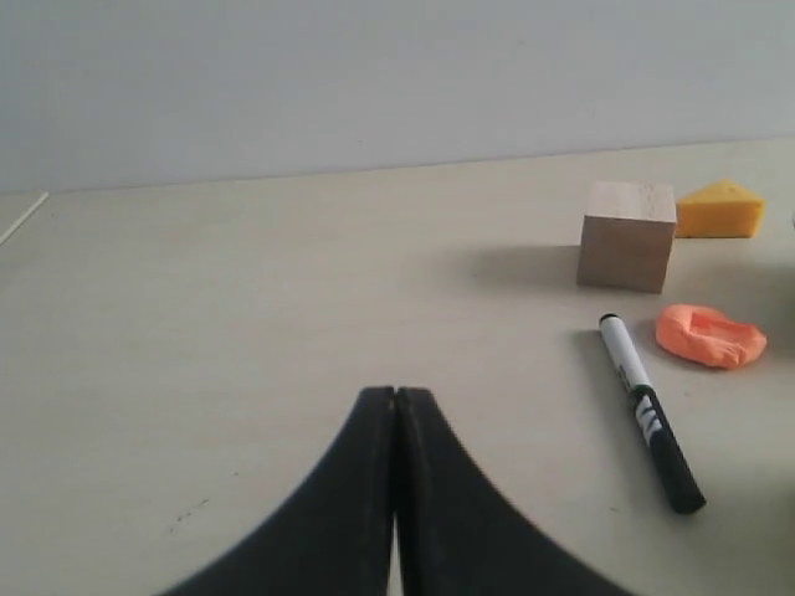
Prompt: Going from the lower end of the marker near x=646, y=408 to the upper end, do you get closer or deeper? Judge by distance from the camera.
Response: Deeper

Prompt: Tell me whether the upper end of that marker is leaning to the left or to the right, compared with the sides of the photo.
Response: To the left

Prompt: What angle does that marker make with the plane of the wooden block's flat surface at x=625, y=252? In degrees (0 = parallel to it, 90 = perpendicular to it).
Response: 74 degrees

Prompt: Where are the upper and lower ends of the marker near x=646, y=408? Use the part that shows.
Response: x=606, y=314 and x=691, y=513

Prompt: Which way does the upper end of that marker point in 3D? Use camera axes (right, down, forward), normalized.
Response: x=0.03, y=-0.58, z=0.81

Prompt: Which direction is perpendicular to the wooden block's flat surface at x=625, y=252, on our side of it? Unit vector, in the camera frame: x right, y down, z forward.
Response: x=-0.30, y=0.58, z=-0.76

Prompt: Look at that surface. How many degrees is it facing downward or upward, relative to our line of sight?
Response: 31 degrees downward

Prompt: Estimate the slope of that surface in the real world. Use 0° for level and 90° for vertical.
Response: 89 degrees

